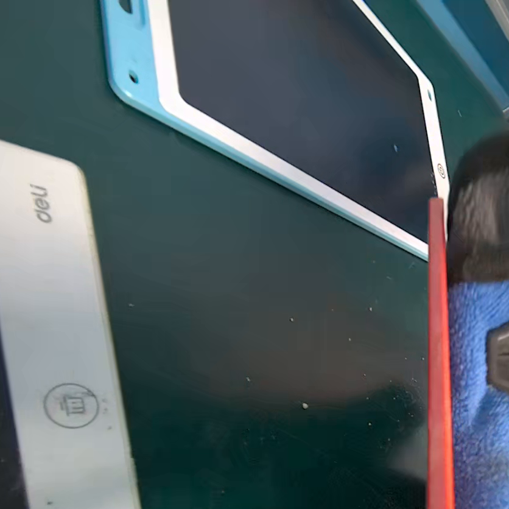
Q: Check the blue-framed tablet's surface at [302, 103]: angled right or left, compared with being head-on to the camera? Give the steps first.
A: Normal (right, down, forward): [0.57, -0.37, -0.74]
Result: Right
